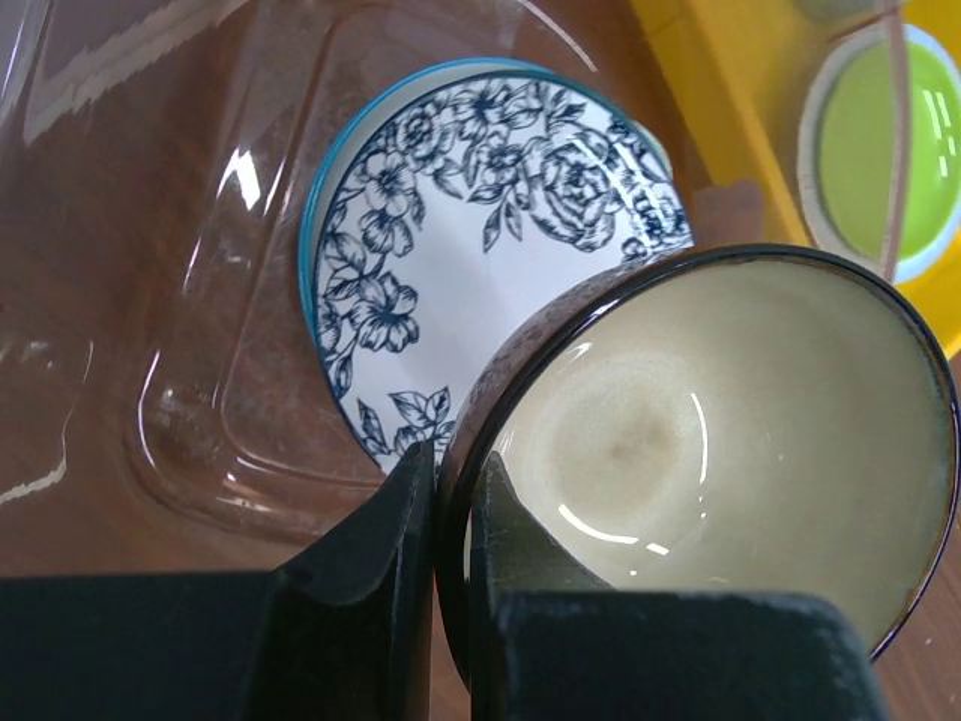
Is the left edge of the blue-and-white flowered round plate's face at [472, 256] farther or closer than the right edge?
Closer
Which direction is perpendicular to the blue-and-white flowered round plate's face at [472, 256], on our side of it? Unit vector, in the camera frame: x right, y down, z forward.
[0.45, 0.07, -0.89]
